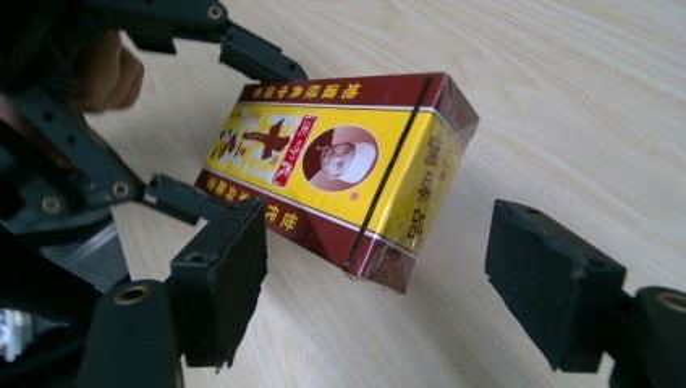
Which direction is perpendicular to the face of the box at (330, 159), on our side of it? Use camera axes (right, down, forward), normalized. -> (-0.62, -0.36, -0.70)
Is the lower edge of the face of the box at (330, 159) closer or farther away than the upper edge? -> closer
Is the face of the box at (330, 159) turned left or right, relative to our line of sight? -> left
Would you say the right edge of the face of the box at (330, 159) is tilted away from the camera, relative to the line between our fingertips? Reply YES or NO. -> NO
